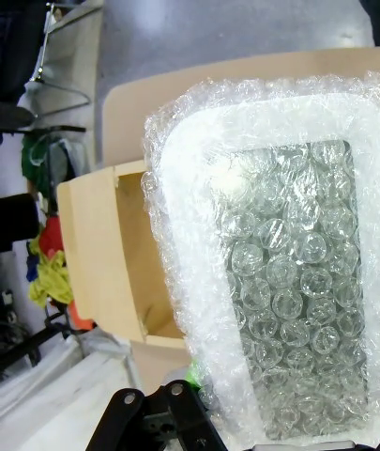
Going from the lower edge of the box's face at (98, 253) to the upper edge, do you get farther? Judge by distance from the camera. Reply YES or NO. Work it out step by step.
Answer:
Normal (right, down, forward): x=-0.72, y=0.14, z=-0.68
Result: NO
